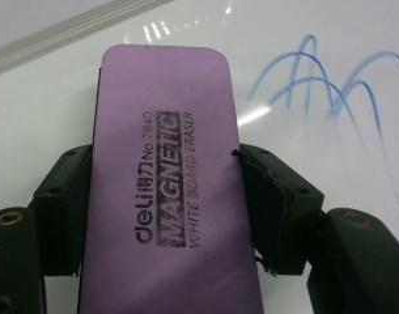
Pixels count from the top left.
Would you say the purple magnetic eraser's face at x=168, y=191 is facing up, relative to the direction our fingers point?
Yes
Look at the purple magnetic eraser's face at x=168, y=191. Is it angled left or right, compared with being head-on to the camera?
Right
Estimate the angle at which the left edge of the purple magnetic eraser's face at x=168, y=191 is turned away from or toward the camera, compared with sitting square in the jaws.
Toward by 2°
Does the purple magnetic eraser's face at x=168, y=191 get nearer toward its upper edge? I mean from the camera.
No
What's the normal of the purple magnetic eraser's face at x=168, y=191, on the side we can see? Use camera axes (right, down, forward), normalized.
[0.24, -0.37, -0.90]
